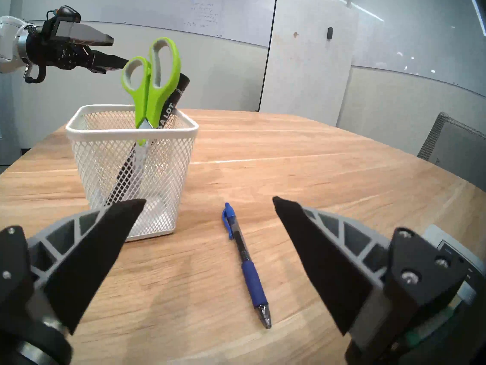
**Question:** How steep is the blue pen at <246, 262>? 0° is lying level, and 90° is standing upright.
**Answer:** 1°

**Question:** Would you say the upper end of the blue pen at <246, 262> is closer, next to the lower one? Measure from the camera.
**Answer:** no

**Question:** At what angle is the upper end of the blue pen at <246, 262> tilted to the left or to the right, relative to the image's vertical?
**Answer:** 20° left

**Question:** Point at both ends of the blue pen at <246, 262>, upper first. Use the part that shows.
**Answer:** <225, 203> and <270, 328>

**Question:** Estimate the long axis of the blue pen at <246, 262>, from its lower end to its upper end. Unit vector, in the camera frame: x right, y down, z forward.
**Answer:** [-0.28, -0.49, 0.83]

